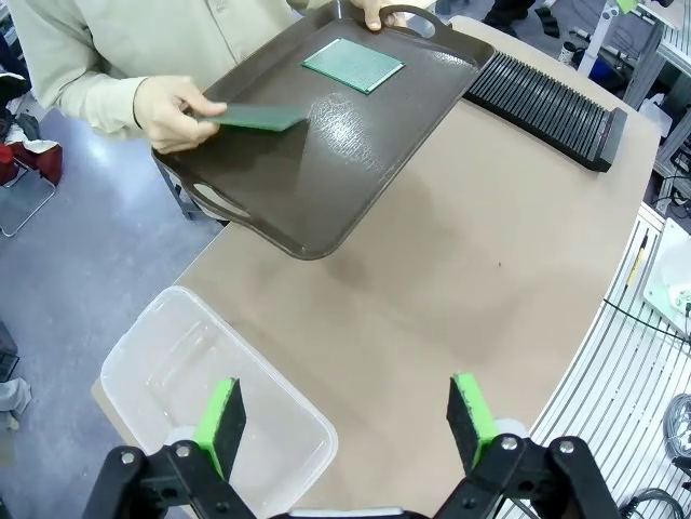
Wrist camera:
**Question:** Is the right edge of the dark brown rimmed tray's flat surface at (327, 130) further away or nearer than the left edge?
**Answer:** nearer

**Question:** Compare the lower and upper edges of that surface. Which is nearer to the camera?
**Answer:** lower

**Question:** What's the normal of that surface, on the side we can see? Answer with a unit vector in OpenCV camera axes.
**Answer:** (-0.10, -0.42, -0.90)

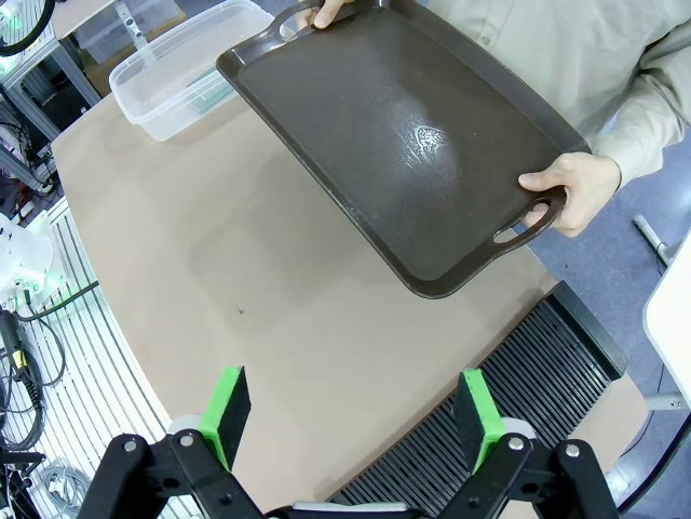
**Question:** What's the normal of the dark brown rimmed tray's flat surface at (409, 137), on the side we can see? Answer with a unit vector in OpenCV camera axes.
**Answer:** (0.00, -0.30, -0.95)

